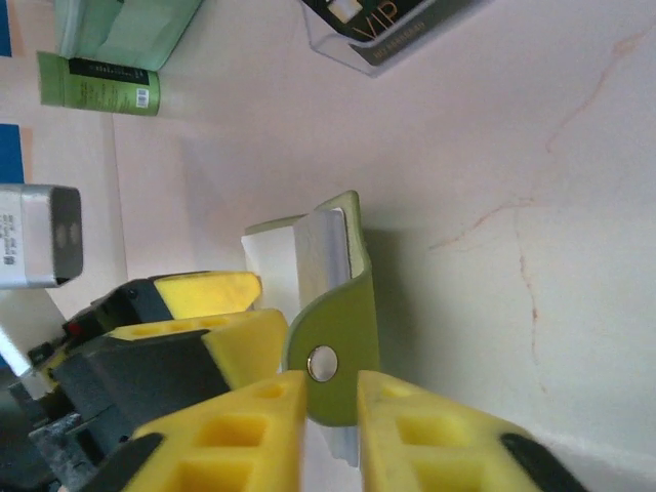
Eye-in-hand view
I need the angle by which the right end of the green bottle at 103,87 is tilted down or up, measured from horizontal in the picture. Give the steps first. Ends: right 159,93; left 39,80
Result: 6° down
